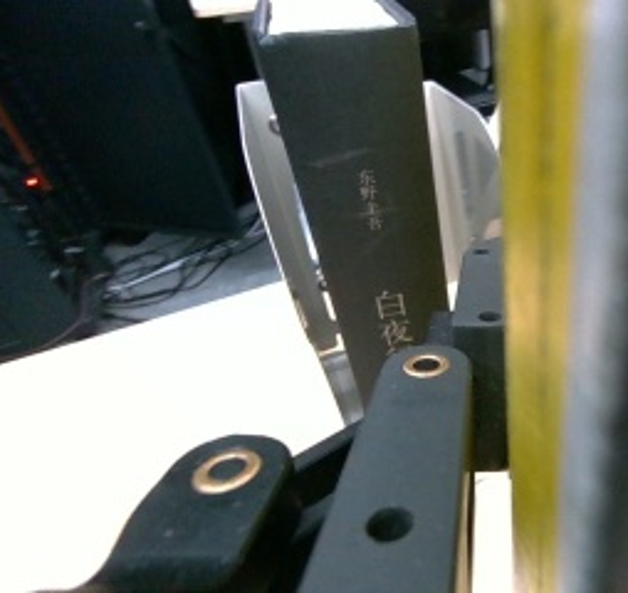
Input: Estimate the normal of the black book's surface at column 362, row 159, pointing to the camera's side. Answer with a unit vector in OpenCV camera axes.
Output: (-0.11, 0.53, -0.84)
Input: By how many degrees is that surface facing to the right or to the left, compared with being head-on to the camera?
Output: To the left by 3 deg
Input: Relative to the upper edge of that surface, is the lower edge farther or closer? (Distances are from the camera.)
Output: Farther
